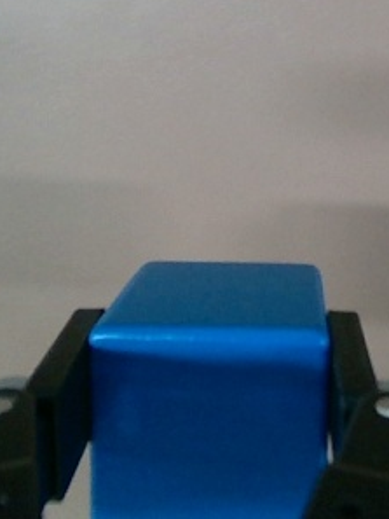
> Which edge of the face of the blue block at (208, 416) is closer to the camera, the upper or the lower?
Upper
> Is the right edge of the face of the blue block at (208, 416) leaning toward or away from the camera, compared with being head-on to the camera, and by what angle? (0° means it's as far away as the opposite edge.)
Toward by 6 degrees
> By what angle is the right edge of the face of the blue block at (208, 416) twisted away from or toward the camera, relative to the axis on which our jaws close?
Toward by 2 degrees
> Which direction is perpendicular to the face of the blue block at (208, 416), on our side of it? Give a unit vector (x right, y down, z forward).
x=-0.13, y=0.24, z=-0.96
